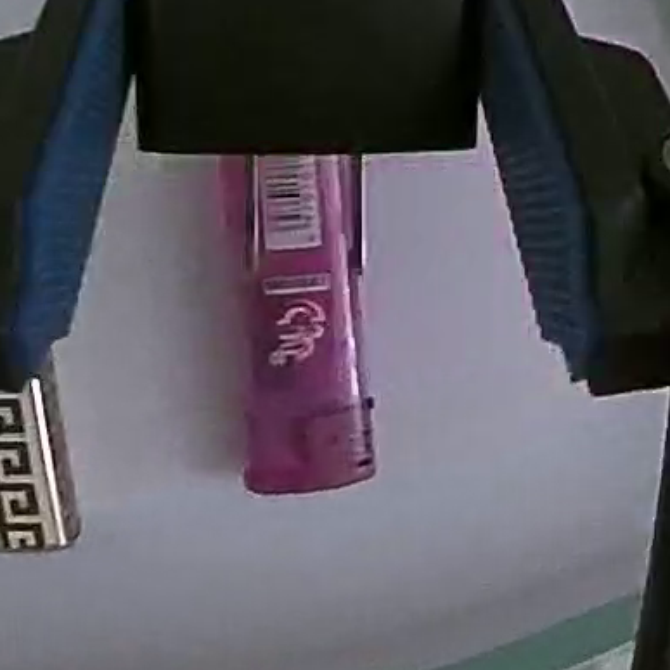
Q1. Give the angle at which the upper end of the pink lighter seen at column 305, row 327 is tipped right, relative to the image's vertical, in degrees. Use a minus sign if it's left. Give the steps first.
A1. Ends: upper column 302, row 155; lower column 307, row 495
Result: -1

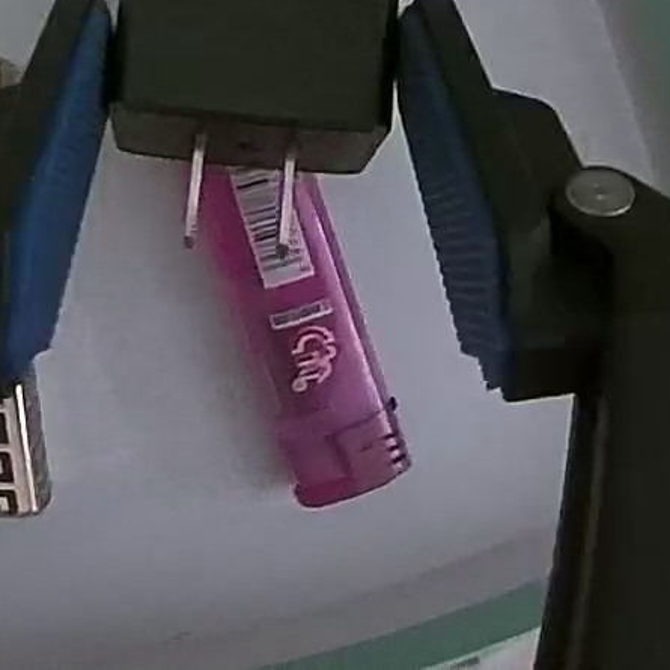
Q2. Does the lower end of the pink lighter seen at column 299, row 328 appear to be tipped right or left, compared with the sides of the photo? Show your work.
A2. Ends: lower column 368, row 492; upper column 233, row 161
Result: Right.

